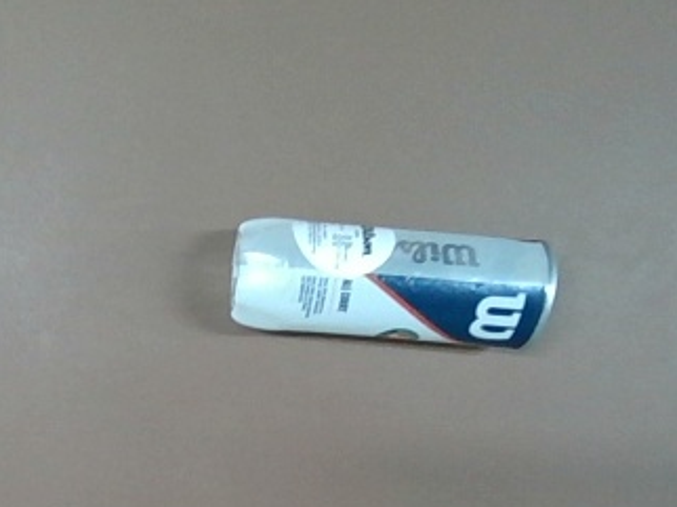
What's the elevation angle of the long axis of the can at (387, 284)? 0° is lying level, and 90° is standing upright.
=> 0°
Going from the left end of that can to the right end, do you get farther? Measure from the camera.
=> Yes
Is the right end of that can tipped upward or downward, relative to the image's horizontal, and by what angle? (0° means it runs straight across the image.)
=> Downward by 5°
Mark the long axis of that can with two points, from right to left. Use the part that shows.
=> (554, 299) and (232, 270)
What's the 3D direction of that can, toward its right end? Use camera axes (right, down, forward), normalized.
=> x=0.98, y=0.11, z=0.18
